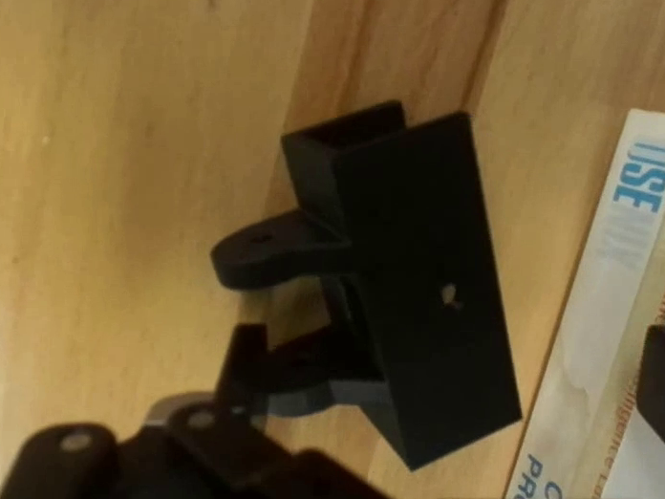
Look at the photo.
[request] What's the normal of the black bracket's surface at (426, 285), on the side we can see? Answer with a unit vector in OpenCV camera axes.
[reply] (0.29, 0.29, -0.91)
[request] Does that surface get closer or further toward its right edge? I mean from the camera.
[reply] further
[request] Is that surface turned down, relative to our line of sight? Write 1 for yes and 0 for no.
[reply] 1
